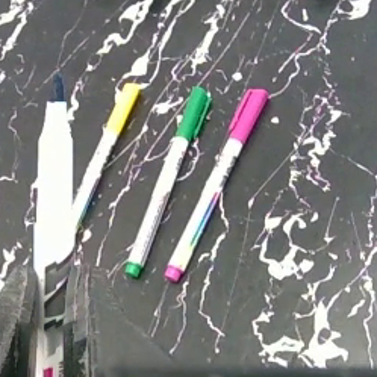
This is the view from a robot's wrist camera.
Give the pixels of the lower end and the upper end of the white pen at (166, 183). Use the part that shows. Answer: (129, 276) and (203, 88)
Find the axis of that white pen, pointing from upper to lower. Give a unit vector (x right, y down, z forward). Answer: (-0.32, 0.87, -0.37)
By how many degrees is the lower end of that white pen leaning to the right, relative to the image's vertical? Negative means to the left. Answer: -21
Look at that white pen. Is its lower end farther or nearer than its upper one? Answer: Nearer
